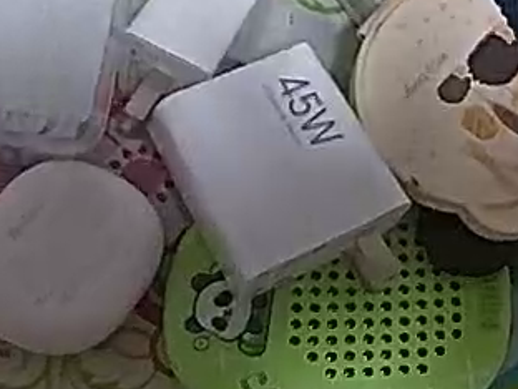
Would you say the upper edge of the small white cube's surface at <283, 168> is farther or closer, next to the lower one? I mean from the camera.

Farther

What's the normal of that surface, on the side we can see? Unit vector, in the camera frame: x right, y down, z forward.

x=0.09, y=-0.33, z=-0.94

